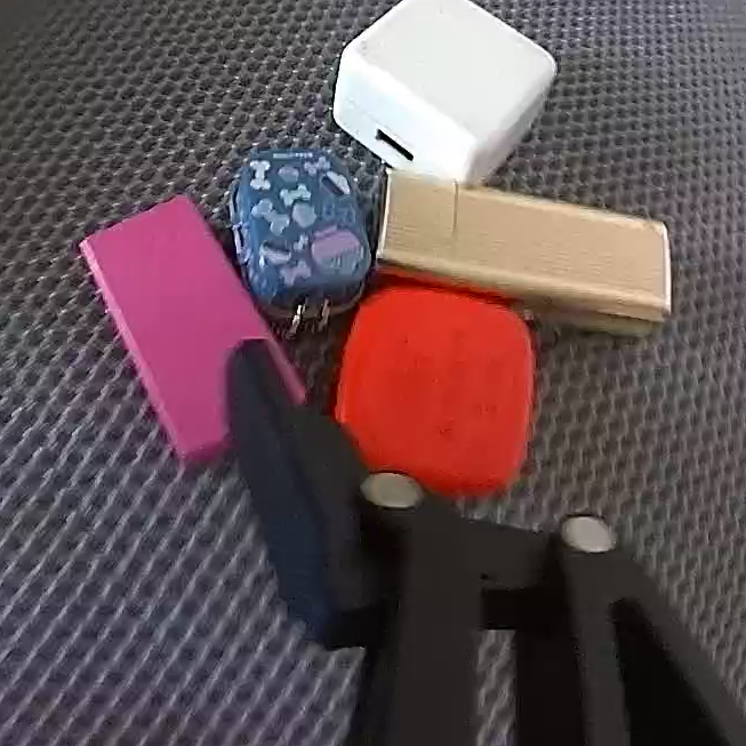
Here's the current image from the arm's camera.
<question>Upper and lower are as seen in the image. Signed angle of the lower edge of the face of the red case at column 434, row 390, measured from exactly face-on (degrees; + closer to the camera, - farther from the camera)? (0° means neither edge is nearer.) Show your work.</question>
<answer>Normal (right, down, forward): x=0.20, y=-0.28, z=-0.94
Result: 16</answer>
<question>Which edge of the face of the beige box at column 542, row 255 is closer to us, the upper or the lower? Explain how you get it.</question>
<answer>Normal (right, down, forward): x=0.19, y=-0.20, z=-0.96
Result: lower</answer>
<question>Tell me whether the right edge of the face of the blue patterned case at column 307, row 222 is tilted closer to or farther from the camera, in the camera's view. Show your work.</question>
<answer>Normal (right, down, forward): x=0.29, y=-0.36, z=-0.89
Result: farther</answer>
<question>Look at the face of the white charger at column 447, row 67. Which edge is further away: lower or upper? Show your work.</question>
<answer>Normal (right, down, forward): x=0.16, y=-0.27, z=-0.95
Result: upper</answer>
